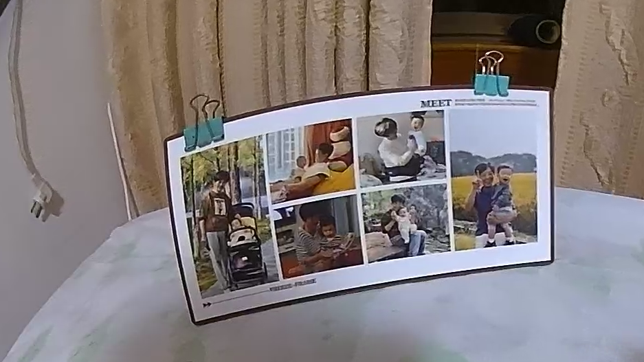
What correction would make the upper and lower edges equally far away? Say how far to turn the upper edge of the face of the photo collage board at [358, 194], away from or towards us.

Turn it away from us by 2°.

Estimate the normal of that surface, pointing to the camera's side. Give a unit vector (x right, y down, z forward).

[-0.10, 0.01, -1.00]

